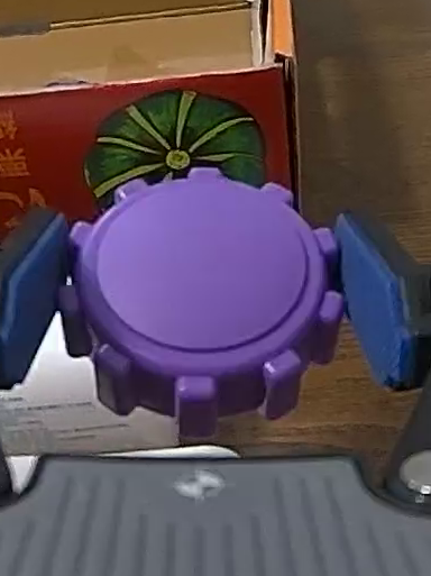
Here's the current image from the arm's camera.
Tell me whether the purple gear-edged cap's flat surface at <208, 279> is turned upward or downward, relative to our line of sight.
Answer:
Upward.
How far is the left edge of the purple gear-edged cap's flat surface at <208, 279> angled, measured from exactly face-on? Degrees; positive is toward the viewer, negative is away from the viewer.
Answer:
2
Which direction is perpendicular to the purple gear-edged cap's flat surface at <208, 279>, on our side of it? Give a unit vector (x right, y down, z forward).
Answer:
x=0.04, y=-0.50, z=-0.87
